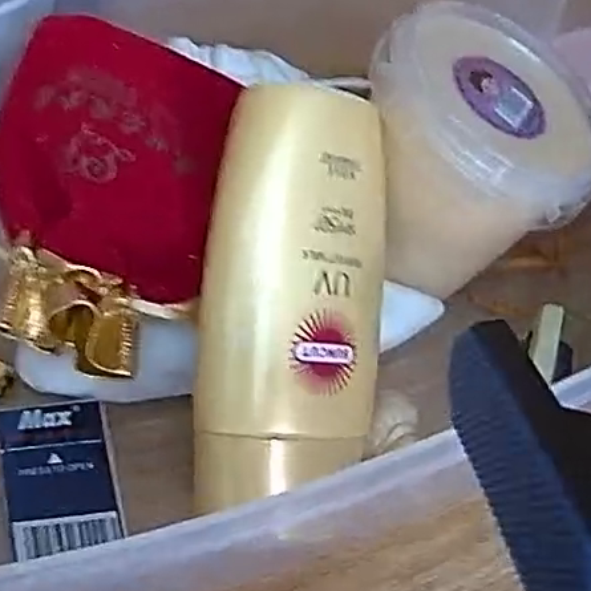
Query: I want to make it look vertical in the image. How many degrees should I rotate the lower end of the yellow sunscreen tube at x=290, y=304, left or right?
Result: turn it right by 7 deg
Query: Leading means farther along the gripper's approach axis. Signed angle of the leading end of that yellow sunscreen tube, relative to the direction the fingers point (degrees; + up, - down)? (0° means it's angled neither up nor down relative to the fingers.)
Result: 60
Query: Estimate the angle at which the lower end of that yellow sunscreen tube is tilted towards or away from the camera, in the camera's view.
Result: towards by 3 deg
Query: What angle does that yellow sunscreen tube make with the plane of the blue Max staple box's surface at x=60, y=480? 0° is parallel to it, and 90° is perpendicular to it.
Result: 30 deg
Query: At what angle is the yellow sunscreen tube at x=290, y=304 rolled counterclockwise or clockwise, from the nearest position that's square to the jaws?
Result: clockwise by 8 deg
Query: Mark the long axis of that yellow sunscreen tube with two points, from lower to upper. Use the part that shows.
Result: x=261, y=523 and x=313, y=83
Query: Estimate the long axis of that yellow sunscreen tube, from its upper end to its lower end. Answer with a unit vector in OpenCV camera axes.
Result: x=-0.11, y=0.99, z=-0.06
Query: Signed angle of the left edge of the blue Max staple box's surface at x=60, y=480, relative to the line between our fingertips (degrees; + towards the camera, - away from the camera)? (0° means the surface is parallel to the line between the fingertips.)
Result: 4
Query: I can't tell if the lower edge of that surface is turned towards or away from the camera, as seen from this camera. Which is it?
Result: towards
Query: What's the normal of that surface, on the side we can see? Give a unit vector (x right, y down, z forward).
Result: x=0.17, y=-0.54, z=-0.83
